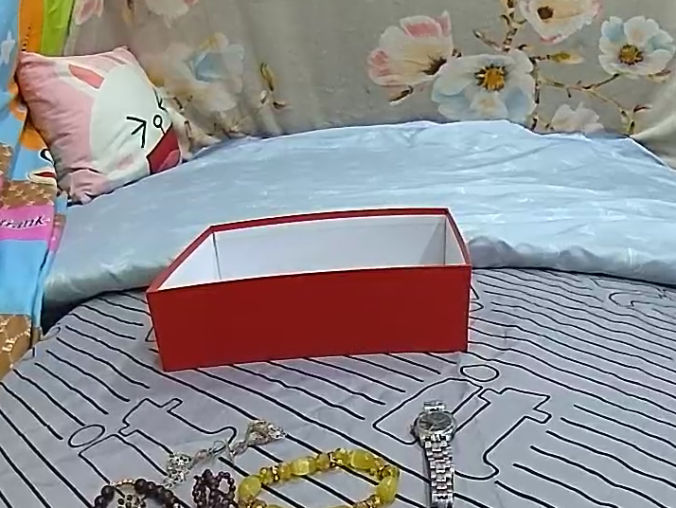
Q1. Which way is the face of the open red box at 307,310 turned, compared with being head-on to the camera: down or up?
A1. down

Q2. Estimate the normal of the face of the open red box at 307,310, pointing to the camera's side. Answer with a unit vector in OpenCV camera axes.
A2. (-0.07, 0.29, -0.95)

